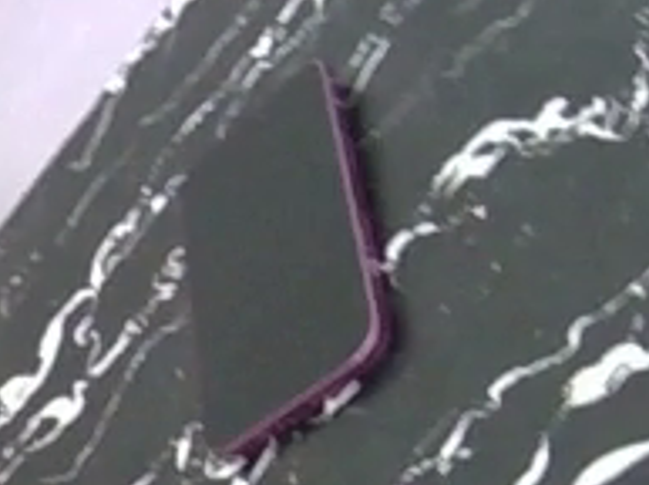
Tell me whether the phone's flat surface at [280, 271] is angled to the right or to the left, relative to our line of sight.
Left

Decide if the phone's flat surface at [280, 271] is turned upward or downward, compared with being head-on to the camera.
Up

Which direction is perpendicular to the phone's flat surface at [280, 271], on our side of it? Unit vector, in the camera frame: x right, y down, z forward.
x=-0.69, y=-0.48, z=-0.55

